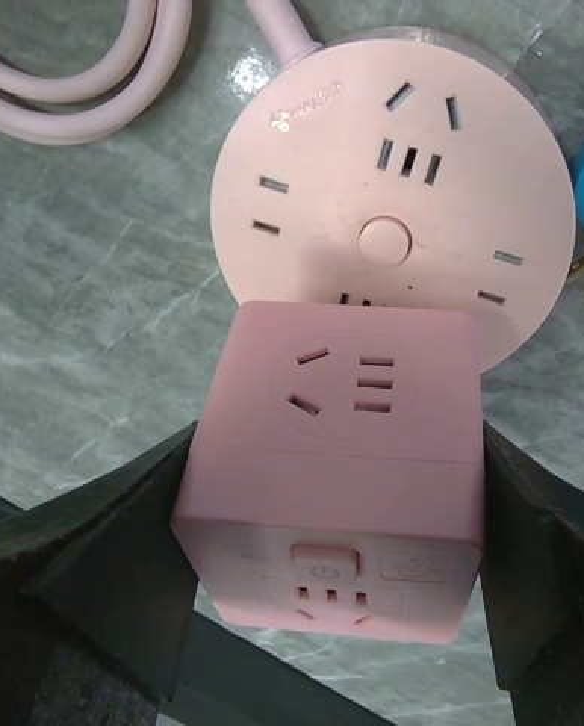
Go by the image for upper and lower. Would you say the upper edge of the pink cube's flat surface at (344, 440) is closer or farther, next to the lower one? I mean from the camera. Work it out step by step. Normal (right, down, forward): (-0.12, -0.64, -0.76)
Result: farther
